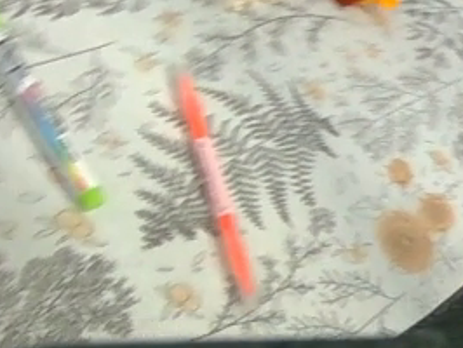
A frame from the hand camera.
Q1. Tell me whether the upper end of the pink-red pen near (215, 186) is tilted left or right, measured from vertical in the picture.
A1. Left.

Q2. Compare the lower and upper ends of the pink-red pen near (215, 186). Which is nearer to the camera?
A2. Lower.

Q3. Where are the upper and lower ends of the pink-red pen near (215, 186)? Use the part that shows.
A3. (181, 73) and (249, 297)

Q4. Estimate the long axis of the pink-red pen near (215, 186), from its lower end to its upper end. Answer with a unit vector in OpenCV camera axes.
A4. x=-0.26, y=-0.88, z=0.41

